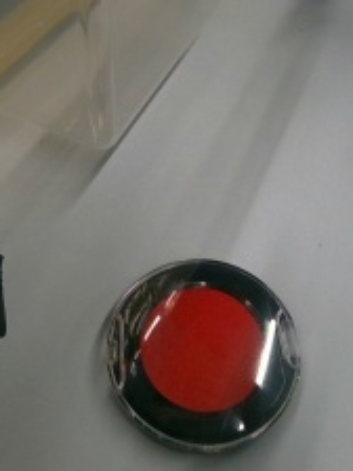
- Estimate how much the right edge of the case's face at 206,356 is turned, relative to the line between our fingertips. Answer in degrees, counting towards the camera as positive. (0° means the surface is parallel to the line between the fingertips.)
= -4
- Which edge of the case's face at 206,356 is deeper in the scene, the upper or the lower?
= Upper
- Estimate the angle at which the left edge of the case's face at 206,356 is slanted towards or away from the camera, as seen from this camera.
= 8 degrees towards
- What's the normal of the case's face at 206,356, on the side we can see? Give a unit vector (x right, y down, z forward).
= [0.07, -0.52, -0.85]
